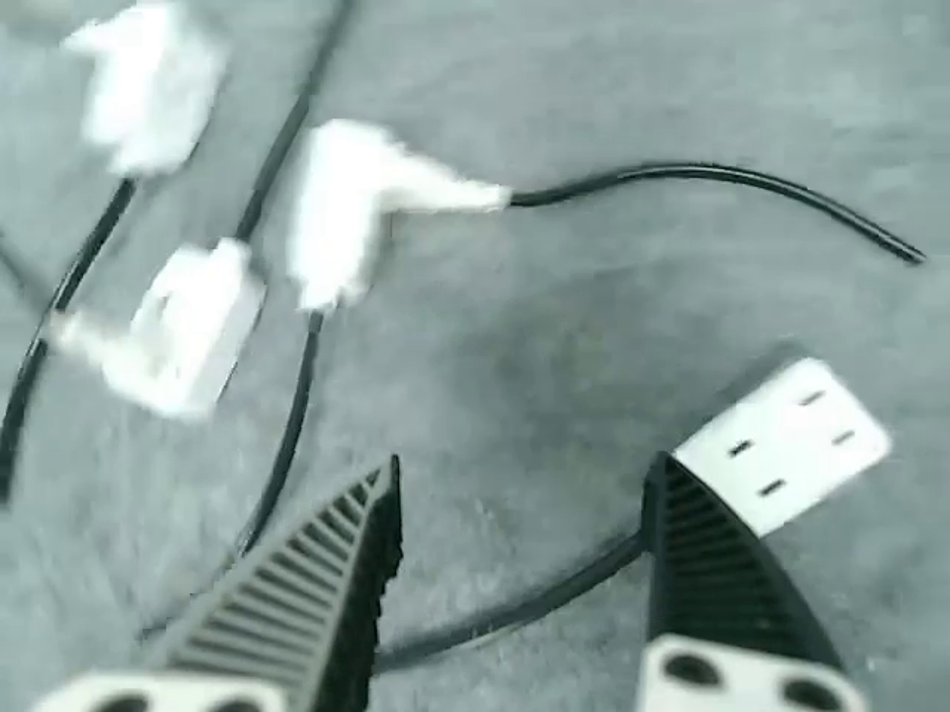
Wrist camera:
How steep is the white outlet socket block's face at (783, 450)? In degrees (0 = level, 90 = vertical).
2°

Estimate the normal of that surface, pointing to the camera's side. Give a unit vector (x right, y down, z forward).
(-0.19, -0.19, -0.96)

